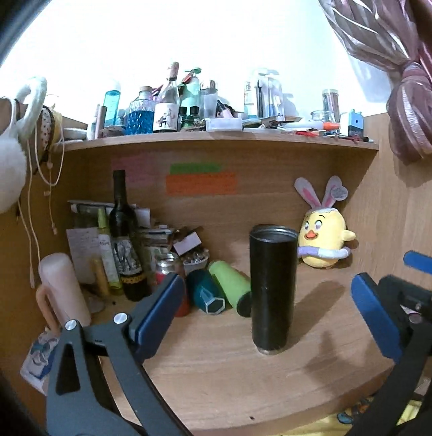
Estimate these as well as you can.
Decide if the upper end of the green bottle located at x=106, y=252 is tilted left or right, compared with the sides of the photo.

left

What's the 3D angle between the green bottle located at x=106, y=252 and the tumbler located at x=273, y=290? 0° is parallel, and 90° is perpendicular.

3°

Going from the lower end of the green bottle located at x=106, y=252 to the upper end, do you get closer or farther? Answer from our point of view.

closer

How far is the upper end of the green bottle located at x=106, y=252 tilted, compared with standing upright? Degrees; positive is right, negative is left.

3

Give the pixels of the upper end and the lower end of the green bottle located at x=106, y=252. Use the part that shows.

x=101, y=207 and x=117, y=295

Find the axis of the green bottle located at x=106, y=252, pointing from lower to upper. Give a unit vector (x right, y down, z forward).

(-0.01, -0.98, -0.19)

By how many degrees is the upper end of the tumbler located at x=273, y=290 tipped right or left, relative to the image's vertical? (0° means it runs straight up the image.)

1° right

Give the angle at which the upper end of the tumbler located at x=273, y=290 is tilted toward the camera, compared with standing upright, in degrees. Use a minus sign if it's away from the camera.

0

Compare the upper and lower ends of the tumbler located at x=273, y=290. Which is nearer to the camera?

upper

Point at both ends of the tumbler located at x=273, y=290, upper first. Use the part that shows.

x=274, y=225 and x=272, y=354

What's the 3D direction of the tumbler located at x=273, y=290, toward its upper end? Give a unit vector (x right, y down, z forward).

(-0.06, -0.97, -0.23)

